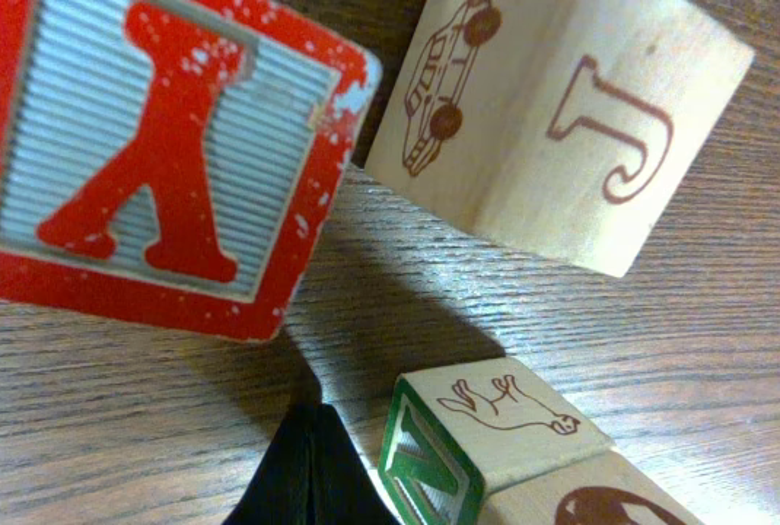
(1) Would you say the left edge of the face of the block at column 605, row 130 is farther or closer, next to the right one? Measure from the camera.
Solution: Closer.
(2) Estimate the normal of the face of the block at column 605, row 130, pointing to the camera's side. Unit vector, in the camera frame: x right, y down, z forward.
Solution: [0.44, 0.41, -0.80]
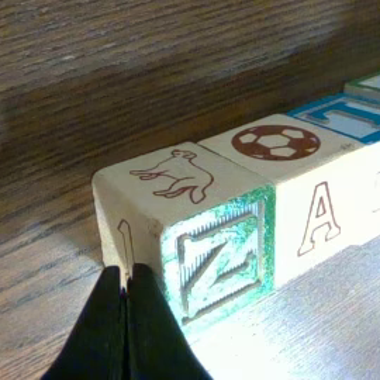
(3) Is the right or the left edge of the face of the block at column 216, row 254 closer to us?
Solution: The left edge.
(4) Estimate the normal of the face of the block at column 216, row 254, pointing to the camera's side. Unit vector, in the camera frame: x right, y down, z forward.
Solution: [0.56, 0.33, -0.76]
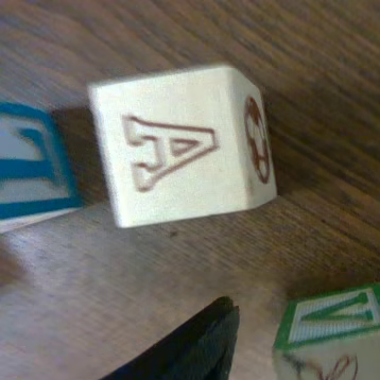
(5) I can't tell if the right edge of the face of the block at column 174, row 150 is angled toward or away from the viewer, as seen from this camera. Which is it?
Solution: Toward the viewer.
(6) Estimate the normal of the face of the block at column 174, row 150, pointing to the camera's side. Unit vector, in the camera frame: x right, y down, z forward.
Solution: [-0.39, 0.10, -0.92]
